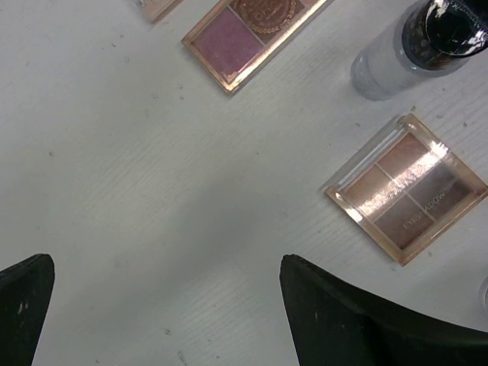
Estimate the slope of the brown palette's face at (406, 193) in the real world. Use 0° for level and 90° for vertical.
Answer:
2 degrees
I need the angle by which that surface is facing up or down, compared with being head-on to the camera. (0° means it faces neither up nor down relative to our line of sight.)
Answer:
down by 4 degrees
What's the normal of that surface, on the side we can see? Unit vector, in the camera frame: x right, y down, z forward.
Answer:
[-0.02, 0.04, -1.00]
